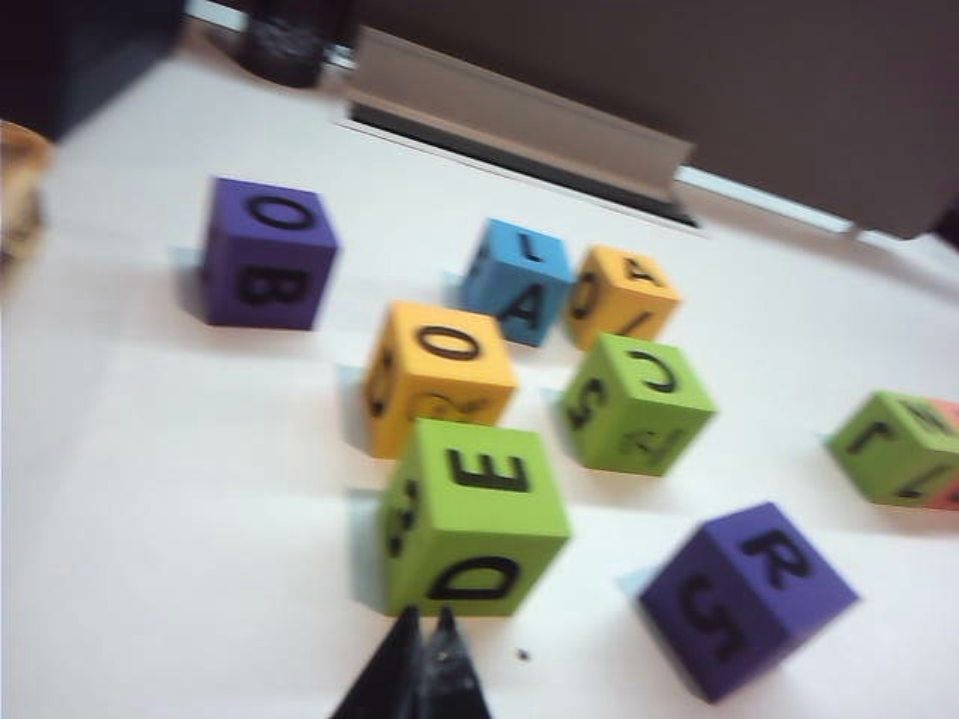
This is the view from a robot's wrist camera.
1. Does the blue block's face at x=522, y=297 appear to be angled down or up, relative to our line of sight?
down
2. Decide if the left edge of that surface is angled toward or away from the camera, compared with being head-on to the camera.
toward the camera
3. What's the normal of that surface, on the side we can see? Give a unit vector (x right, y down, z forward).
x=0.10, y=0.61, z=-0.78
